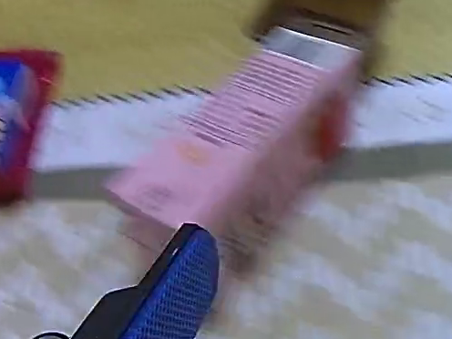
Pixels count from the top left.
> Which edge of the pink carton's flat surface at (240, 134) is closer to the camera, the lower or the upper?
lower
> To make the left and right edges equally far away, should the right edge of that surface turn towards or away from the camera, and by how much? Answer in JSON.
{"turn": "away", "degrees": 10}
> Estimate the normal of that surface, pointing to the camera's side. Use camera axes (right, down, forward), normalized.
(-0.14, -0.69, -0.71)
